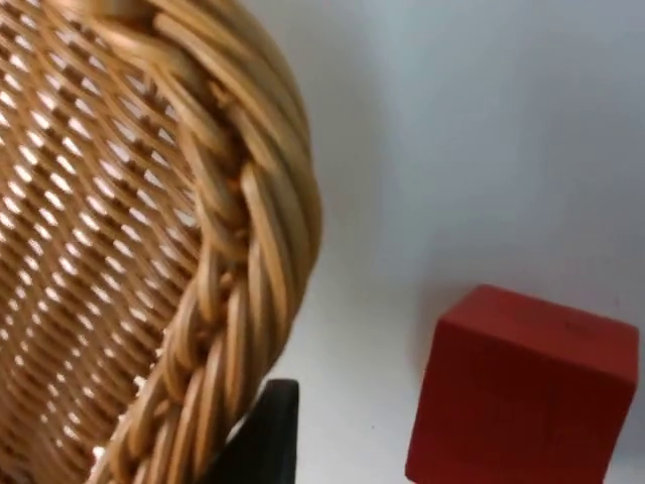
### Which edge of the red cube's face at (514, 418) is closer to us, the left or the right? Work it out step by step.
Normal (right, down, forward): [-0.45, 0.06, -0.89]
Result: right

